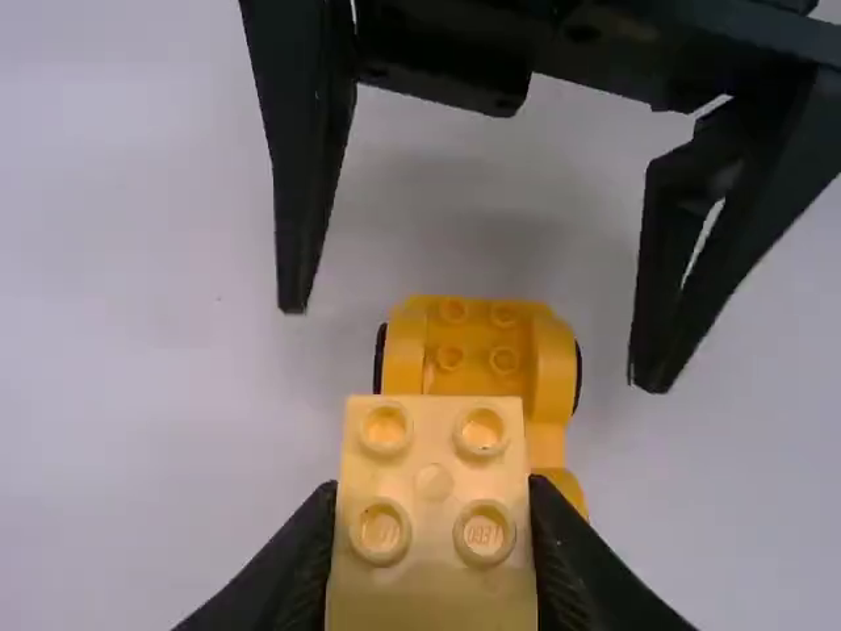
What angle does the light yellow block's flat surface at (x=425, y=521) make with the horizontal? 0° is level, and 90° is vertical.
2 deg.
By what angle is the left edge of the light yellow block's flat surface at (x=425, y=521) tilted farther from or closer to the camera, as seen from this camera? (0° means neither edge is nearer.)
Farther by 1 deg.
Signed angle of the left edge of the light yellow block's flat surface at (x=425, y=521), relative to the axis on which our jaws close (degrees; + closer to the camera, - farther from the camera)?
0
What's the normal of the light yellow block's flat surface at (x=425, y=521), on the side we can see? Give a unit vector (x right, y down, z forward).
x=-0.02, y=-0.47, z=-0.88
